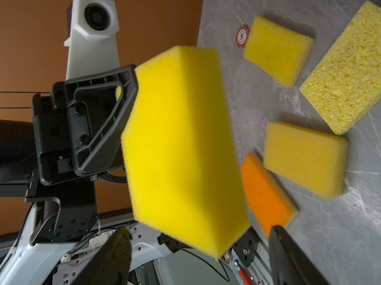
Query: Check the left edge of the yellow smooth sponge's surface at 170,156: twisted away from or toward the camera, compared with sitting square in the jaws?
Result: away
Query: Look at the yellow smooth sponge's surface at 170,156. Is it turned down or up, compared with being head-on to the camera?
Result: down
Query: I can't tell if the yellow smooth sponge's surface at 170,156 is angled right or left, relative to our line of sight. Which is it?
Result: left
